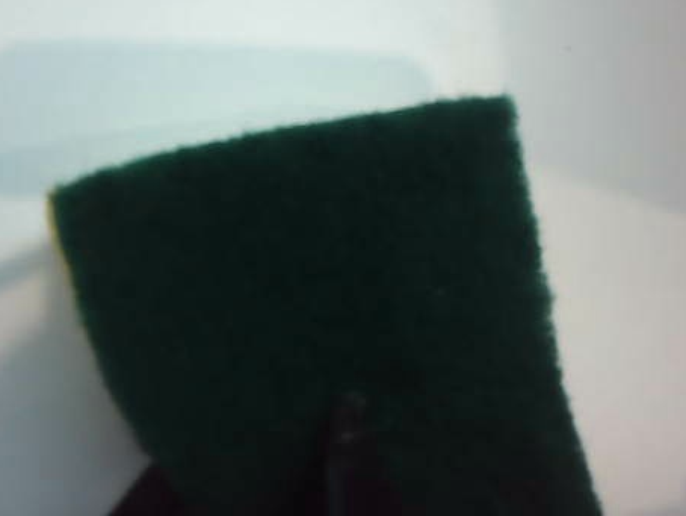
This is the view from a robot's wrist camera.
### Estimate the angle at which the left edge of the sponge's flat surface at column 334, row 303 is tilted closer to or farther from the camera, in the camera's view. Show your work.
Normal (right, down, forward): x=0.37, y=0.01, z=-0.93
Result: closer to the camera by 21 degrees

